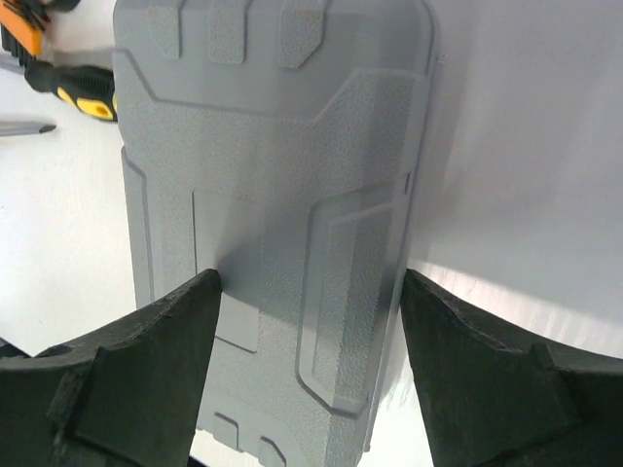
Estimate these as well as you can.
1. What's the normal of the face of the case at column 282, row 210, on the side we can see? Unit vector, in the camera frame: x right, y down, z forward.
[-0.42, 0.29, -0.86]
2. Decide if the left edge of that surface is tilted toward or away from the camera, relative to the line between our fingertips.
away
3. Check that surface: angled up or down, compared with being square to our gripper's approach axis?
up
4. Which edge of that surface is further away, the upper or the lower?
lower
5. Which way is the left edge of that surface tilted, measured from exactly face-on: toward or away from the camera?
away
